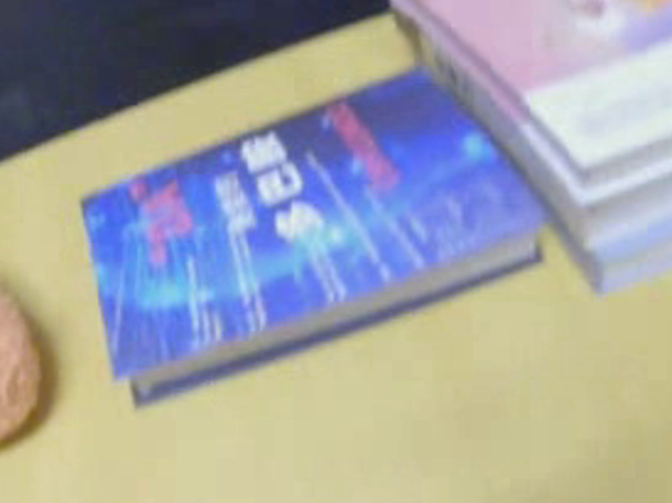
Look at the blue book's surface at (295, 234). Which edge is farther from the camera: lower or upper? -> upper
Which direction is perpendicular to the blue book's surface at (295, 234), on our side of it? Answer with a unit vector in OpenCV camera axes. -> x=-0.18, y=-0.63, z=-0.76
